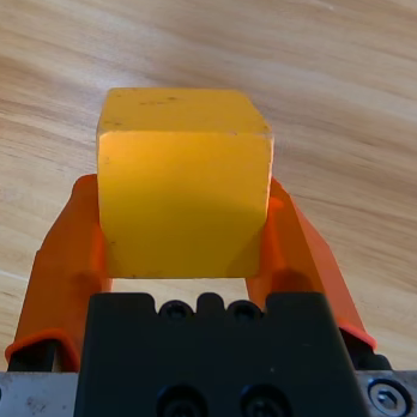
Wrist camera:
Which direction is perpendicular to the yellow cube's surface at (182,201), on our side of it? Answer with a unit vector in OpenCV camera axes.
(0.11, 0.46, -0.88)
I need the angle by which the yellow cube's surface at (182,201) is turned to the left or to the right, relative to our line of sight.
Right by 4°
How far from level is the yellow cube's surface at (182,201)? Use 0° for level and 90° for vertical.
5°
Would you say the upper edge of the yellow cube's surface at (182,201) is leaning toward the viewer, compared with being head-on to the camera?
Yes
